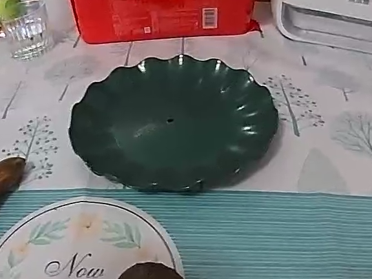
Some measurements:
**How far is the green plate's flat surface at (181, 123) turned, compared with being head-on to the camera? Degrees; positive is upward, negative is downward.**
48

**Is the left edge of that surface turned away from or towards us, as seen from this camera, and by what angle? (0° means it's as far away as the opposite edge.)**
4° away from us

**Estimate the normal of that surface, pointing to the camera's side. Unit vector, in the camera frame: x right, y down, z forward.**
x=-0.04, y=-0.72, z=-0.70

